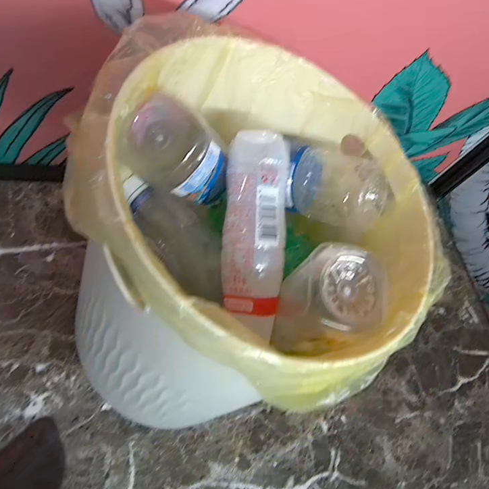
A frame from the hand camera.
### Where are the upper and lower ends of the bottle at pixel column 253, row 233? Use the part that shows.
column 258, row 130 and column 248, row 341

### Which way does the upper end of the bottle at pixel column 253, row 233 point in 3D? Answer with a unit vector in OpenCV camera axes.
(0.04, -0.99, 0.10)

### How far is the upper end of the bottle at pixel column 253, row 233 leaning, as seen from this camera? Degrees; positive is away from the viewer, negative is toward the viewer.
7

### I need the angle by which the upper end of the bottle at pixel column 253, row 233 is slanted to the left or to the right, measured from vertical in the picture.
to the right by 2°

